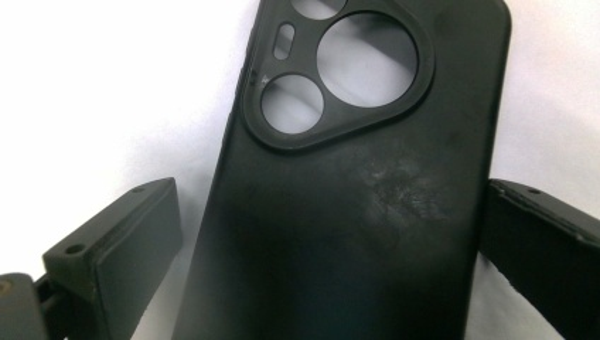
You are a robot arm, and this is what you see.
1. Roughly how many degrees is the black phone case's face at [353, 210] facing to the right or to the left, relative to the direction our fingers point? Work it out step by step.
Normal (right, down, forward): (0.01, -0.09, -1.00)
Fingers: (-0.01, -0.31, 0.95)
Result: 0 deg
